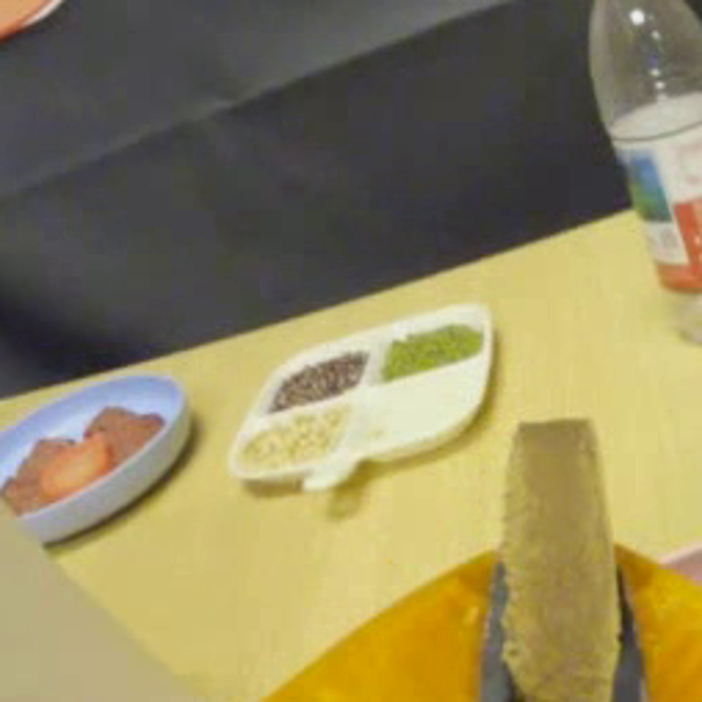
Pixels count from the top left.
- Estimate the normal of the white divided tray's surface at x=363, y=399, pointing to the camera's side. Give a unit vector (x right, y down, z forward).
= (-0.42, -0.82, -0.38)
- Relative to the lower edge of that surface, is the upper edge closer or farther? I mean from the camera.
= farther
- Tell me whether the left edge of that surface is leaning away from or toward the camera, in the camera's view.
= away from the camera
